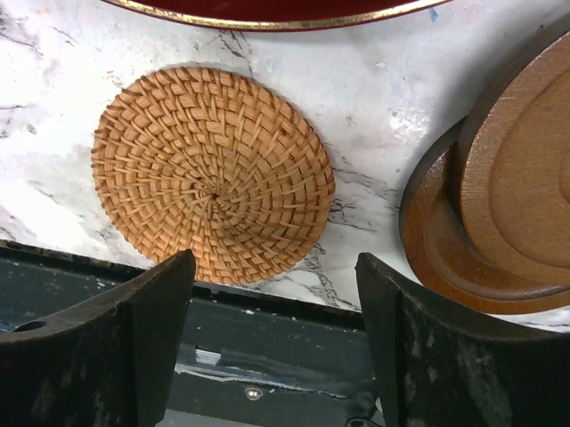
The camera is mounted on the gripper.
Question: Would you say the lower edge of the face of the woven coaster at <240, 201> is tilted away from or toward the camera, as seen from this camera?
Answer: away from the camera

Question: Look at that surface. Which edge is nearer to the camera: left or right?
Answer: the right edge

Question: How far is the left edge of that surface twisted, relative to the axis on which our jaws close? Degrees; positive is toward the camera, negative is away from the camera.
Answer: -5

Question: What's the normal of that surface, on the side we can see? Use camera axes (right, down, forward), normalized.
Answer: x=-0.09, y=0.49, z=-0.87

